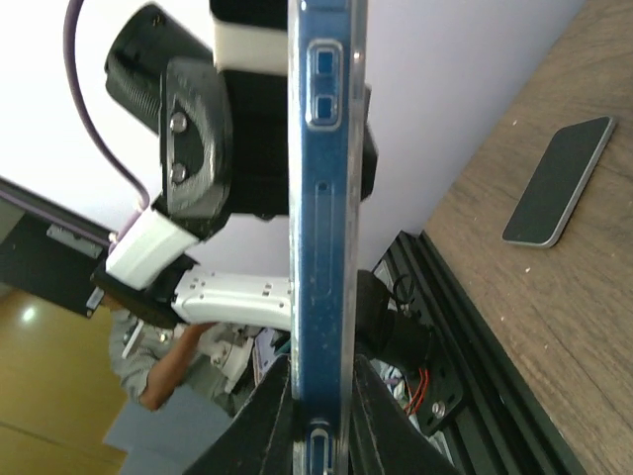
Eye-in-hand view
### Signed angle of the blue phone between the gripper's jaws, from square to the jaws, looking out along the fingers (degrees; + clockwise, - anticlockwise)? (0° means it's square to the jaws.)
1

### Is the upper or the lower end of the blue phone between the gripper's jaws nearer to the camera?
the upper end

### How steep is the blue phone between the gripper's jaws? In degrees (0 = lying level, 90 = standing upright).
28 degrees

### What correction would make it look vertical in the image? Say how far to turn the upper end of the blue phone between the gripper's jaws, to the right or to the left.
turn it to the left by 1 degree

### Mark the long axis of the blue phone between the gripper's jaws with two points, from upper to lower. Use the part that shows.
(327, 0) and (318, 474)

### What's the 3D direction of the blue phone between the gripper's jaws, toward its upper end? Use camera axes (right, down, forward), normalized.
x=0.01, y=-0.97, z=-0.26

